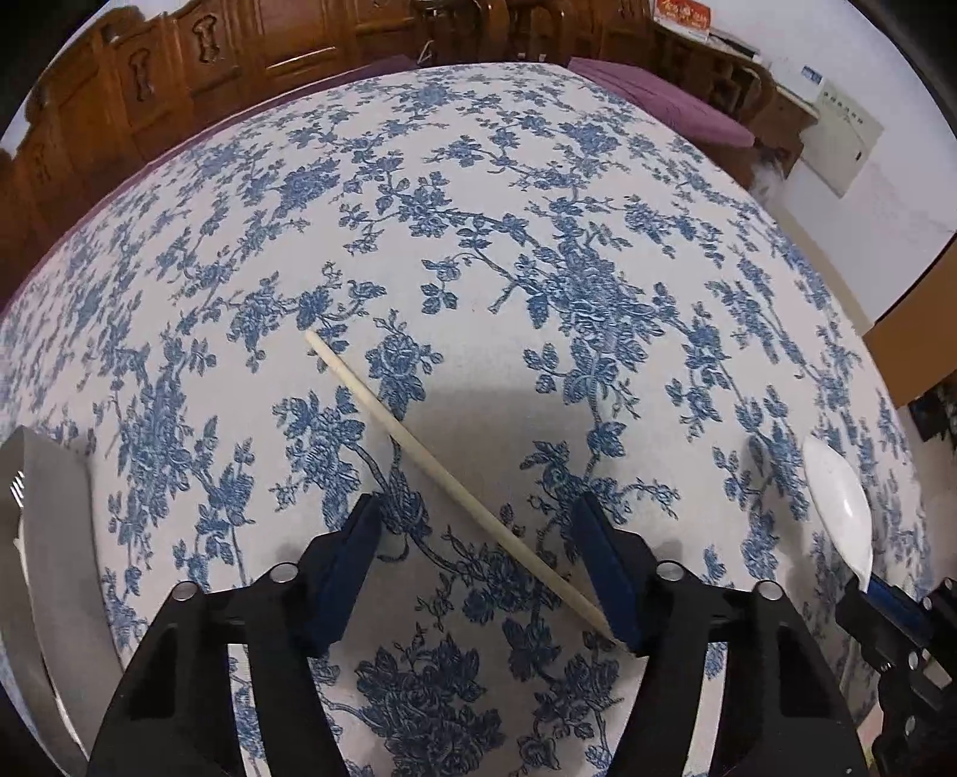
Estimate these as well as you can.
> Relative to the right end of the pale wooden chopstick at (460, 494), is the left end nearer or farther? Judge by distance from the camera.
Farther
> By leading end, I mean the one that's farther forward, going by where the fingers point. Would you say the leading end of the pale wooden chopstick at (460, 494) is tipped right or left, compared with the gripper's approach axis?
Left
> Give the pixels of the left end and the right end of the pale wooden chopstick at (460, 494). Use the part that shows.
(307, 330) and (626, 643)
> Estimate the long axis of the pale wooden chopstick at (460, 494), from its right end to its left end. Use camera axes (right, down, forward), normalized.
[-0.71, -0.64, 0.29]
